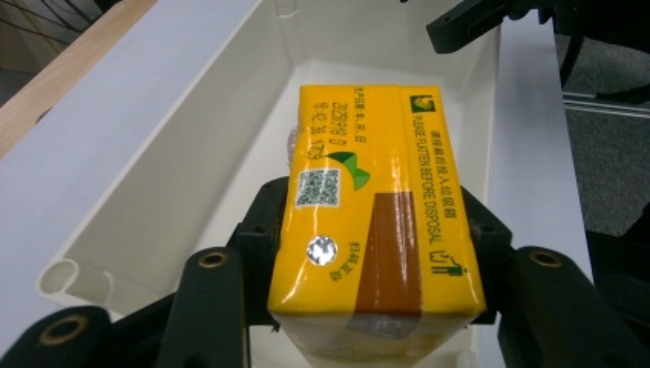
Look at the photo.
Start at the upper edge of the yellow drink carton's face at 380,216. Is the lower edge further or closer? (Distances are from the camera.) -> closer
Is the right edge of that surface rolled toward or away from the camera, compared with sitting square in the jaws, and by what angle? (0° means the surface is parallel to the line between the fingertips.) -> 2° toward the camera
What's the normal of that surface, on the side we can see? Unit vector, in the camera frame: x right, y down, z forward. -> x=-0.04, y=-0.52, z=-0.85
